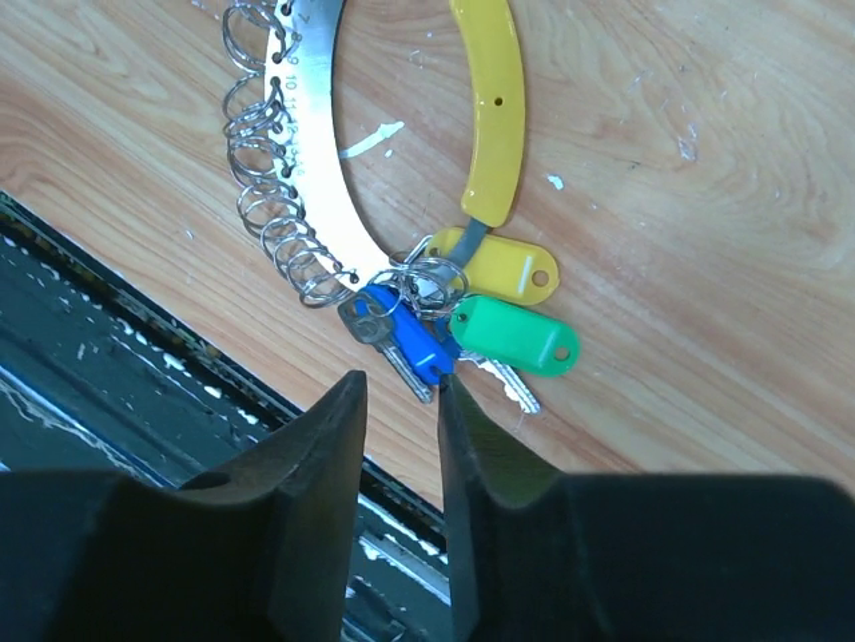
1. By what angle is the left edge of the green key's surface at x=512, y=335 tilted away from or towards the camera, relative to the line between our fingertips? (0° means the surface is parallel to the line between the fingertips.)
6 degrees away from the camera
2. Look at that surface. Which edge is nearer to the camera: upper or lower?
The upper edge
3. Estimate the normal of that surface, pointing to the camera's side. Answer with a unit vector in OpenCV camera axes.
x=-0.09, y=0.22, z=-0.97
